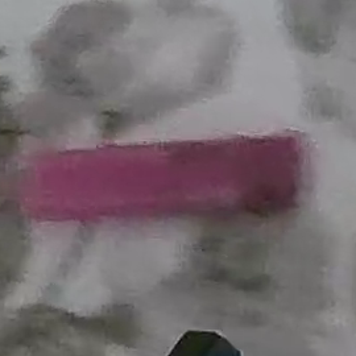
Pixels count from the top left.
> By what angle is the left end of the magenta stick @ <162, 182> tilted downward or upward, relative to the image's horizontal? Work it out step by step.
Ends: left <17, 191>; right <308, 172>
Result: 4 deg downward
